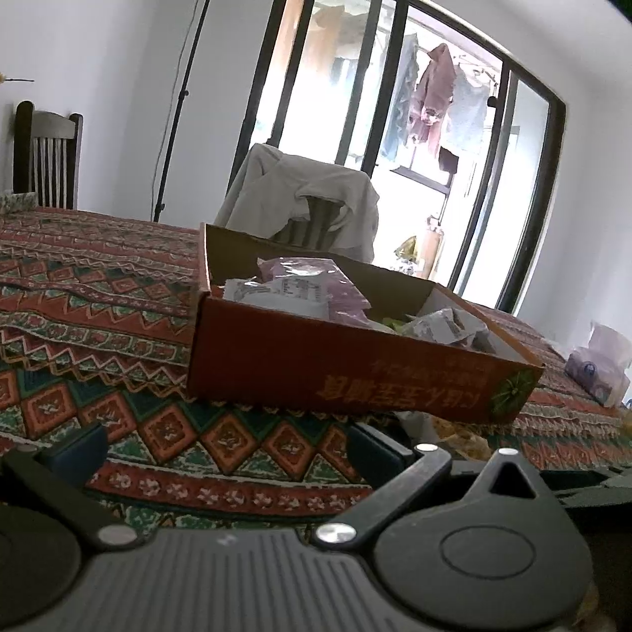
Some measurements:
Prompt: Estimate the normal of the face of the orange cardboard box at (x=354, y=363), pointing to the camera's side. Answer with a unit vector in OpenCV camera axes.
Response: x=0.25, y=0.47, z=-0.85

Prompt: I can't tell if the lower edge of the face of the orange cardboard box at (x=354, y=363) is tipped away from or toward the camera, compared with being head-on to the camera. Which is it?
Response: Away from the camera

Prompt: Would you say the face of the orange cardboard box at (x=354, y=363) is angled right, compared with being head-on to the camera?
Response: Yes

